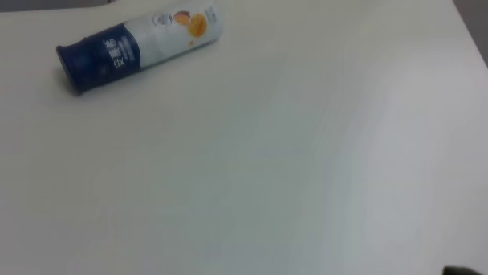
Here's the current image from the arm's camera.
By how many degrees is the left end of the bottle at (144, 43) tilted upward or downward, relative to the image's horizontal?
Down by 20°.
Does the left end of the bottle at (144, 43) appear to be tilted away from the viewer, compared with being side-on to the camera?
No.
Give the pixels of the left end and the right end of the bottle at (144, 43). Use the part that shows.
(63, 72) and (222, 14)
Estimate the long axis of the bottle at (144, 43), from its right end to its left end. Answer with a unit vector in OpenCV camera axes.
(-0.86, 0.39, -0.32)
